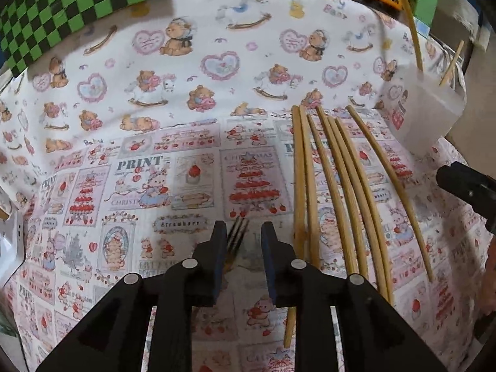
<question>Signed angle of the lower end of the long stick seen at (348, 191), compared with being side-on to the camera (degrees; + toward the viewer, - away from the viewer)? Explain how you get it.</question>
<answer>Ends: lower (364, 279); upper (317, 106)
Axis, upper to lower (right, down, forward): (-0.01, 0.85, -0.53)
Result: 33</answer>
